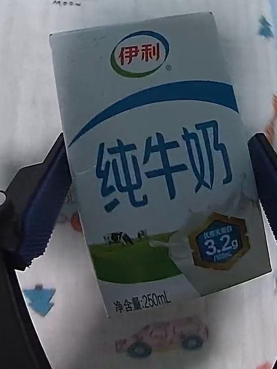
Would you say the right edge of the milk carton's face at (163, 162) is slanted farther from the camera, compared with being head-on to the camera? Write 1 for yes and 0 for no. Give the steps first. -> Normal (right, down, forward): (0.08, 0.09, -0.99)
Result: 1
